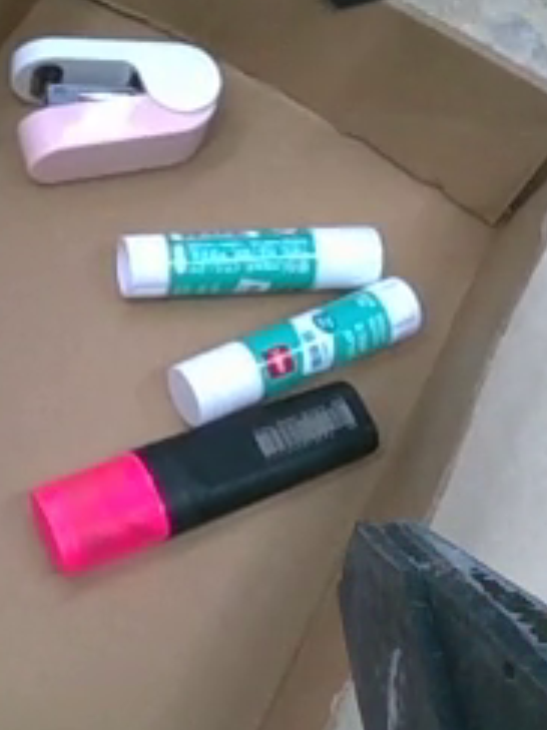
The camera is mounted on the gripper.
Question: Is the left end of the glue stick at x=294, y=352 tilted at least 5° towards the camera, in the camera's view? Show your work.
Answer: Ends: left x=173, y=402; right x=417, y=300
Axis, right to left (right, down, forward): (-0.83, 0.35, -0.43)
Result: Yes.

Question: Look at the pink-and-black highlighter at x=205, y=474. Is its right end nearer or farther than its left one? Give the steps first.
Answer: Ends: right x=369, y=410; left x=42, y=538
Axis, left to right (right, down, forward): (0.83, -0.31, 0.46)
Result: Farther.

